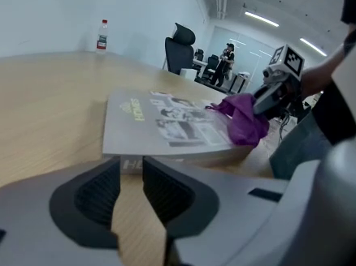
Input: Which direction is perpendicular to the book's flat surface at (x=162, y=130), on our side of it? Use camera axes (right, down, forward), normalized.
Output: [0.41, -0.71, -0.57]
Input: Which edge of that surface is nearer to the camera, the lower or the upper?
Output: the lower edge
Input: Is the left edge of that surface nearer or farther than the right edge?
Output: nearer
